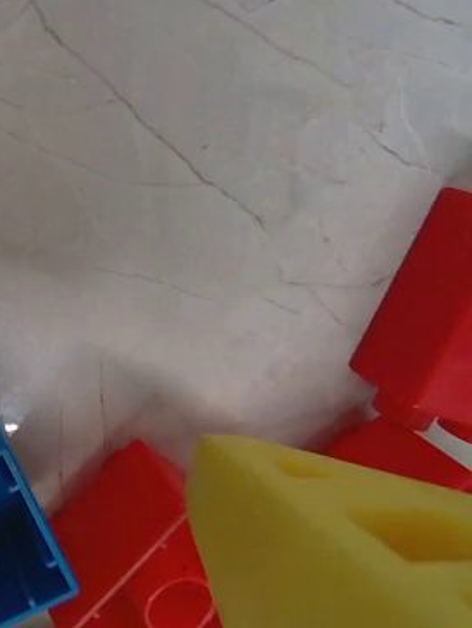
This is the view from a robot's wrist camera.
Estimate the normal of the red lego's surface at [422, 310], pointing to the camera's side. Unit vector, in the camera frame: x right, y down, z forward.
(-0.70, -0.18, -0.69)
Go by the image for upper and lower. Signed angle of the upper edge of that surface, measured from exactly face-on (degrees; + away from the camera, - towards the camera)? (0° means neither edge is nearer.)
13
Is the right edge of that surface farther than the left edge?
No.
